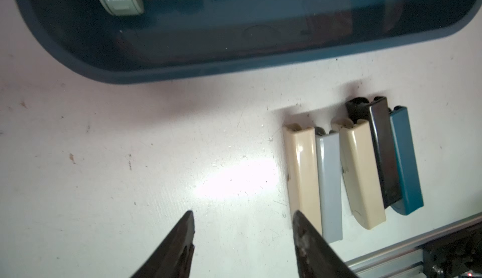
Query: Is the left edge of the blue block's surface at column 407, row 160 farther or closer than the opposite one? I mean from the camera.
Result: closer
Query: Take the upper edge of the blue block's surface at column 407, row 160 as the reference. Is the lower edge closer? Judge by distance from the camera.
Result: no
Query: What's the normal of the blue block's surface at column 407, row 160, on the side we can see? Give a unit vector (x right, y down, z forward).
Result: x=0.19, y=0.21, z=-0.96
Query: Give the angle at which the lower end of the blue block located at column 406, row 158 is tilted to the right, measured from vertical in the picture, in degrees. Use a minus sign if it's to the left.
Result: 9
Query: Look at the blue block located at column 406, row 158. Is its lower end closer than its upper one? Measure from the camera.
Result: no
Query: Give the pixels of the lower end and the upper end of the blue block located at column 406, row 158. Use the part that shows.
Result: column 416, row 217 and column 397, row 106
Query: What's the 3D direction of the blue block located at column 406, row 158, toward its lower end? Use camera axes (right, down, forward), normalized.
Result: x=0.35, y=0.90, z=0.27
